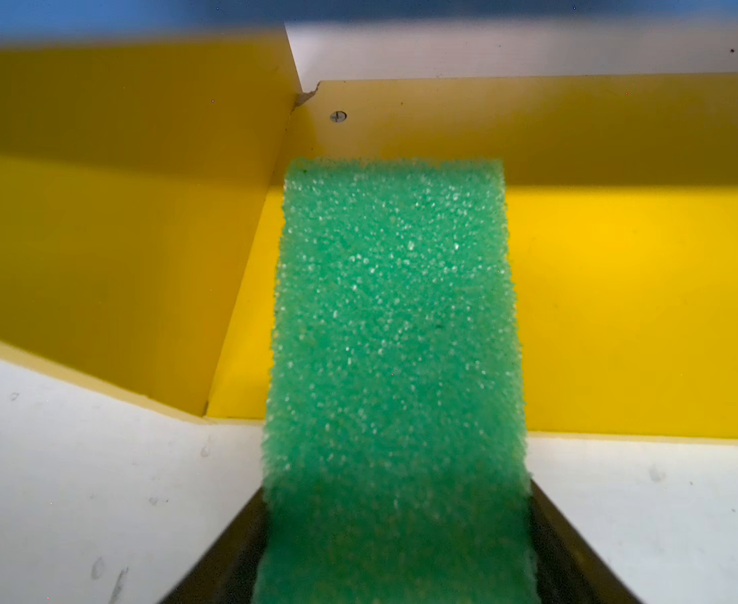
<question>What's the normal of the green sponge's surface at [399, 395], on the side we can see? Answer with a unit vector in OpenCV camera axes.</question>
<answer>(-0.03, -0.29, -0.96)</answer>
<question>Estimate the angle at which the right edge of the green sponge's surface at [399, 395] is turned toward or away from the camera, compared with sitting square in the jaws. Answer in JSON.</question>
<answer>{"direction": "away", "degrees": 2}</answer>
